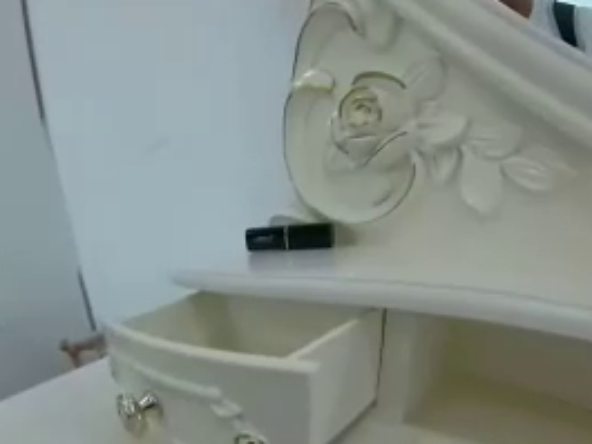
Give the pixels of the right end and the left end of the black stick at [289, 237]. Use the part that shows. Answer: [334, 234] and [246, 240]
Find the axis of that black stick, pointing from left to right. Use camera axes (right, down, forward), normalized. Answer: [0.97, -0.08, -0.22]
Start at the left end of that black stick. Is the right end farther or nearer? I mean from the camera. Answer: nearer
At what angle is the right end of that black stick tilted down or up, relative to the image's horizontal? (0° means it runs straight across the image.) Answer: 4 degrees up
